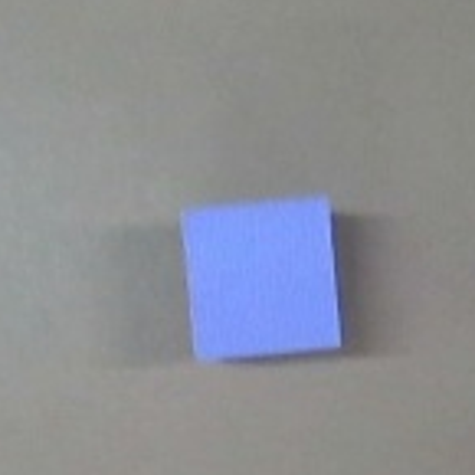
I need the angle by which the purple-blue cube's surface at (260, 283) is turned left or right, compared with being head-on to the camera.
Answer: 2° left.
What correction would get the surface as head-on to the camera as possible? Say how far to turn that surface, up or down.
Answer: Turn it 1° down.
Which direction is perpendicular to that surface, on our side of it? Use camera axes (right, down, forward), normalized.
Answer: (-0.05, -0.05, -1.00)
